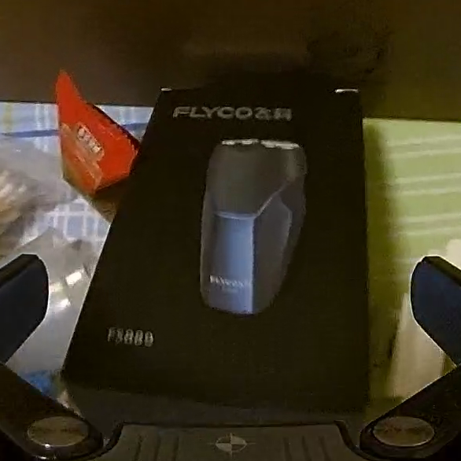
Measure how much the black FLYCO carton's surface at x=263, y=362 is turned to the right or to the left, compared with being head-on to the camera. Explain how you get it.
Normal (right, down, forward): [-0.09, -0.59, -0.80]
Result: to the left by 3 degrees

